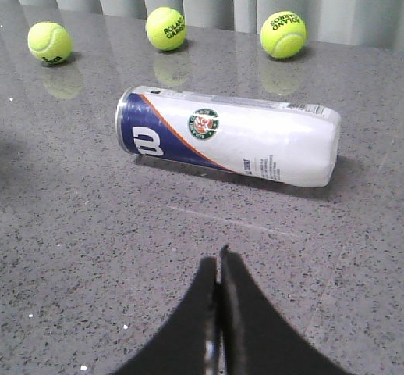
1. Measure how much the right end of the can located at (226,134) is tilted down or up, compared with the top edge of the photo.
Down by 10°.
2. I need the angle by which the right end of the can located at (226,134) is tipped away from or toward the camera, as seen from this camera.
Toward by 21°.
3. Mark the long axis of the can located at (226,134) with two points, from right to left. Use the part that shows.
(337,153) and (115,115)
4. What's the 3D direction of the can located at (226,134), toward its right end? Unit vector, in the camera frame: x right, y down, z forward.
[0.91, 0.21, -0.36]
